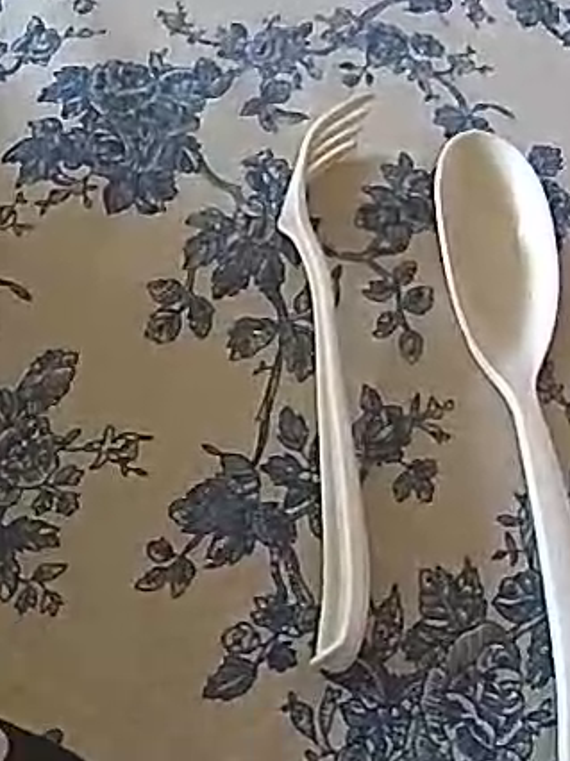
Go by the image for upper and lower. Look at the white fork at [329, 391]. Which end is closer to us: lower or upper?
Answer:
lower
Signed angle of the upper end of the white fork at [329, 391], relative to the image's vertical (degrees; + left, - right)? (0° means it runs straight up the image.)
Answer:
7
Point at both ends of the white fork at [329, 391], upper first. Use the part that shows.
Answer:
[281, 111] and [353, 673]
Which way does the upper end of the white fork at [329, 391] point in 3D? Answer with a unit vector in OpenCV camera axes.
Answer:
(-0.10, -0.83, 0.55)
